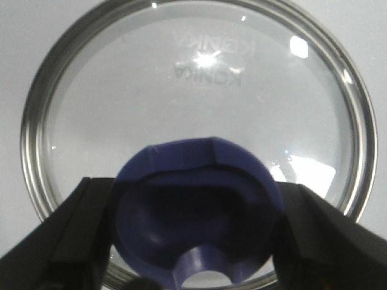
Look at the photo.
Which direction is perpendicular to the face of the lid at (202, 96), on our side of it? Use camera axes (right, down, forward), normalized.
(-0.02, 0.28, -0.96)
